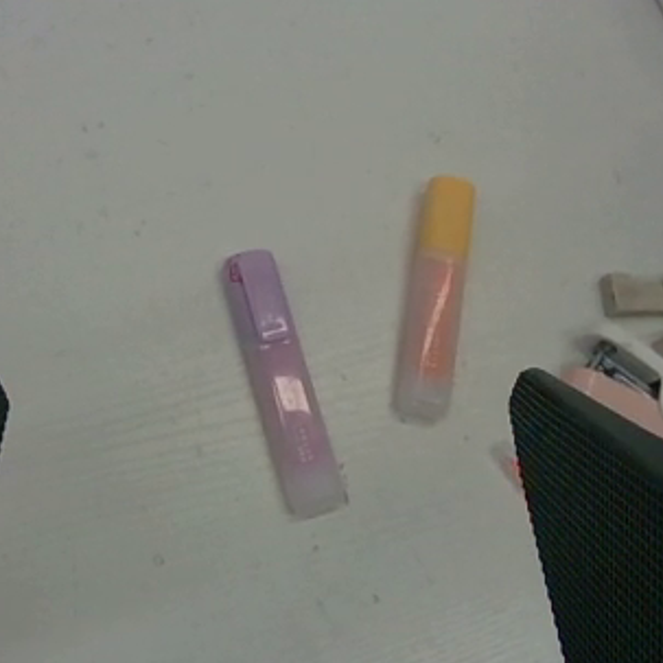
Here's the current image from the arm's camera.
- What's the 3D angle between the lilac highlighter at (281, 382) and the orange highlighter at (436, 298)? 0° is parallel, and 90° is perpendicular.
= 27 deg
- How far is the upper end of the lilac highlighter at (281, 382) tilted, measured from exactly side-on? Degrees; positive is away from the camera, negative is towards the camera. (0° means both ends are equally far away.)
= 7
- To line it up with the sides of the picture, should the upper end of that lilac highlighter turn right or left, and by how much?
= turn it right by 16 deg
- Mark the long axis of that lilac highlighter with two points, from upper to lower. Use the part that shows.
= (244, 252) and (319, 514)
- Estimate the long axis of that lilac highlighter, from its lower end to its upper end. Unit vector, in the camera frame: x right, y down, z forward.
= (-0.29, -0.95, 0.16)
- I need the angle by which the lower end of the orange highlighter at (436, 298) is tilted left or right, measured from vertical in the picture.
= left by 8 deg
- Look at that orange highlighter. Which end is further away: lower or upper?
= upper
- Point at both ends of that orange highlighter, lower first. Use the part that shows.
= (419, 420) and (452, 177)
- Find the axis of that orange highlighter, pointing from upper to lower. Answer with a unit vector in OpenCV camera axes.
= (-0.17, 0.94, -0.28)
